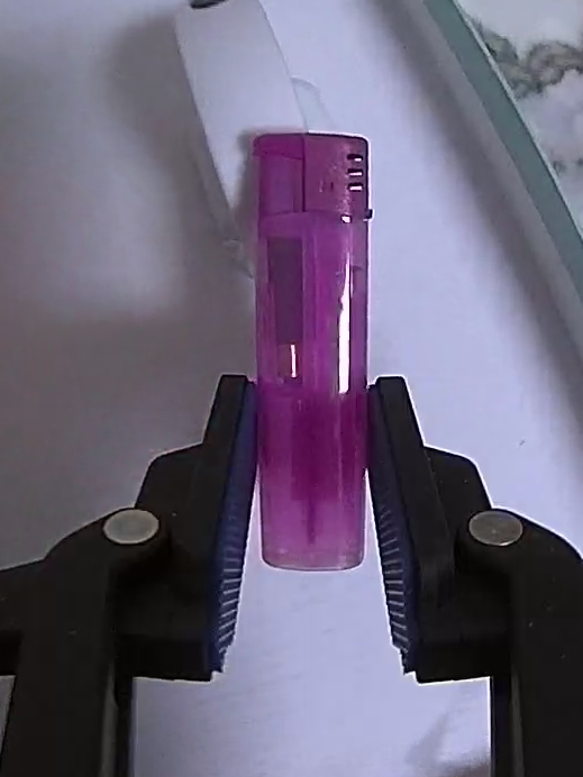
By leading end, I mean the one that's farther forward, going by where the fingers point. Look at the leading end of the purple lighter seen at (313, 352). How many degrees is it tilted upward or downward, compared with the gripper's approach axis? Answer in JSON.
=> {"direction": "up", "degrees": 71}
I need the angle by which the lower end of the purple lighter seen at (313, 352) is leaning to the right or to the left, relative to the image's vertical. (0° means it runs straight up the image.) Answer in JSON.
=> {"direction": "left", "degrees": 2}
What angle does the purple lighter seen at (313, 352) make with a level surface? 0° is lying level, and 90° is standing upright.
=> 13 degrees
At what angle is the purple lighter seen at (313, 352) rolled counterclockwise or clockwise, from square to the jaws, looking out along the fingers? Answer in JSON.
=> {"direction": "CW", "degrees": 1}
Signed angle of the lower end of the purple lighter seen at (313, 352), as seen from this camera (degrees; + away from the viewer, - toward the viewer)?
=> 7
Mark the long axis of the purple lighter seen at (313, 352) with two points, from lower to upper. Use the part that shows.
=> (307, 569) and (318, 133)
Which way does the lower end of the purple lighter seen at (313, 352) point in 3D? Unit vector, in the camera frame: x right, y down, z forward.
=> x=-0.02, y=0.99, z=0.17
